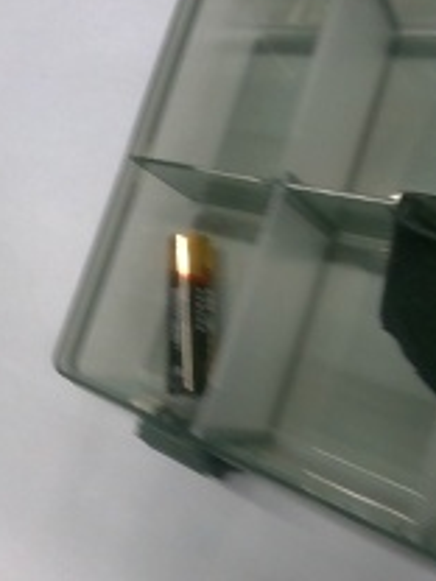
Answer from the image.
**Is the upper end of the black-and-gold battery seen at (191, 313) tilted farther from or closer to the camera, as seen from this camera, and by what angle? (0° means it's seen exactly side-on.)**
6° farther

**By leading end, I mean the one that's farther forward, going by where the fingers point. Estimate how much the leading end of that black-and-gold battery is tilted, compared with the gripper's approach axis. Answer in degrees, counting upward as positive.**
60

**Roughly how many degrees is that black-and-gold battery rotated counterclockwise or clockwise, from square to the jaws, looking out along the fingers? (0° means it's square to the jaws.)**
2° CW

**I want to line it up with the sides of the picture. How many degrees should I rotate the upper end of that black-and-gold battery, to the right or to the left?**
turn it 1° left

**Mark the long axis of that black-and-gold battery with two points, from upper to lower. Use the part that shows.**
(193, 233) and (190, 395)

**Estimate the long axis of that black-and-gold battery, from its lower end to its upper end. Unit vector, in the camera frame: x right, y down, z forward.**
(0.01, -0.99, 0.14)

